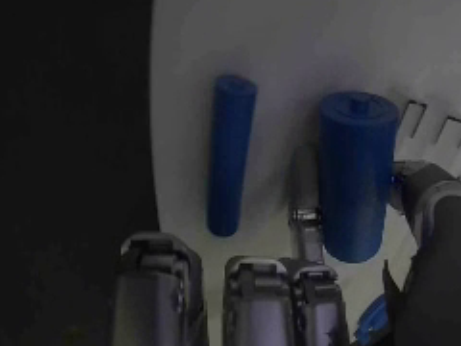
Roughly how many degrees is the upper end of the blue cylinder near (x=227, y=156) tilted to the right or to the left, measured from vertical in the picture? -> to the right by 5°
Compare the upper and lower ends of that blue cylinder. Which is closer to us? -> the upper end
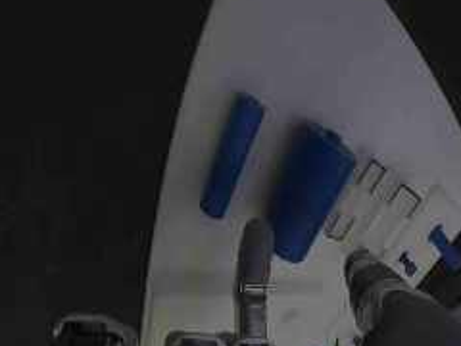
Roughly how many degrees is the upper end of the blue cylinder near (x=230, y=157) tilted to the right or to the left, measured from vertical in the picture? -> to the right by 20°
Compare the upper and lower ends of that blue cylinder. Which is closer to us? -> the upper end
